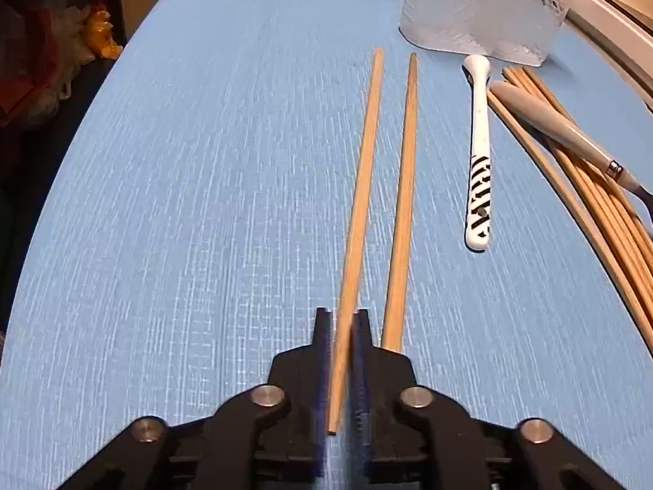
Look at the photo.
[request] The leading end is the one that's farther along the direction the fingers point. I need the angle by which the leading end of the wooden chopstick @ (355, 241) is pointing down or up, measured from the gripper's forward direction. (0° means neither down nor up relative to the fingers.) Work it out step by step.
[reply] Ends: upper (379, 47); lower (329, 433)
Axis, lower to upper (right, down, forward): x=0.15, y=-0.80, z=0.59
Fingers: x=0.03, y=-0.32, z=0.95
Result: 35° up
